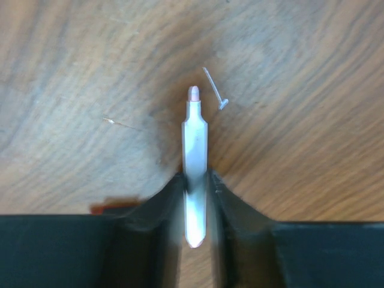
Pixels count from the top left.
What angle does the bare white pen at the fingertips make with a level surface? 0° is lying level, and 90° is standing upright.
2°
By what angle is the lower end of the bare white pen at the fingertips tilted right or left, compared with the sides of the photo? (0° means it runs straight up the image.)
0°
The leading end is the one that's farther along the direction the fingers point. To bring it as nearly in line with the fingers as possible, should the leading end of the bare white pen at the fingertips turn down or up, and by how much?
turn it down by 65°
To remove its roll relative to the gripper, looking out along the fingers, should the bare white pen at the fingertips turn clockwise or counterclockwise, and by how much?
0°
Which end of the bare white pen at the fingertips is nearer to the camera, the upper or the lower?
the upper end
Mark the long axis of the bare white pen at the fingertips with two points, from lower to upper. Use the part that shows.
(x=195, y=247) and (x=194, y=86)
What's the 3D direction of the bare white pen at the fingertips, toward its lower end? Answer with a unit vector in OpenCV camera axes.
[0.01, 0.91, 0.42]
